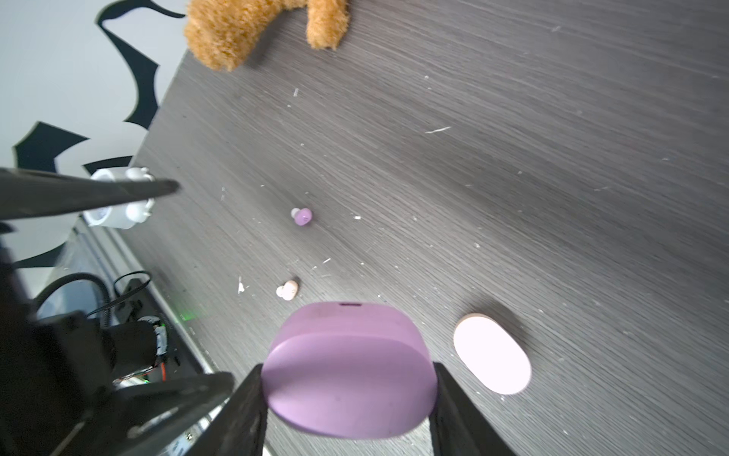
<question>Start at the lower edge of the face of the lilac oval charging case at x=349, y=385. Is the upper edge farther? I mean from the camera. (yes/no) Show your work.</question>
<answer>Normal (right, down, forward): x=0.01, y=0.17, z=-0.99
Result: No</answer>
